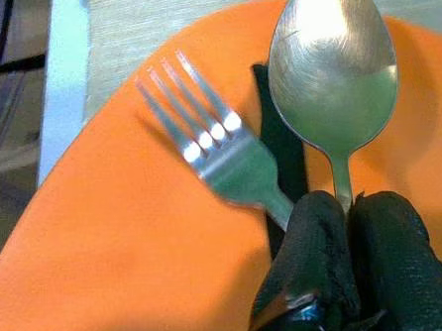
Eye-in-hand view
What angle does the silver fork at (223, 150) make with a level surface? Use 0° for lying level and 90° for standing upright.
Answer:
3 deg
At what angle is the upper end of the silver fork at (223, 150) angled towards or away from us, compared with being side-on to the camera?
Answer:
away by 30 deg
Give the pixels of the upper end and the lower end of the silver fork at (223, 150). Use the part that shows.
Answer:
(148, 70) and (291, 223)
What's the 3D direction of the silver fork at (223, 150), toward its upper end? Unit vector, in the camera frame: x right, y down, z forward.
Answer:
(-0.59, -0.66, 0.45)
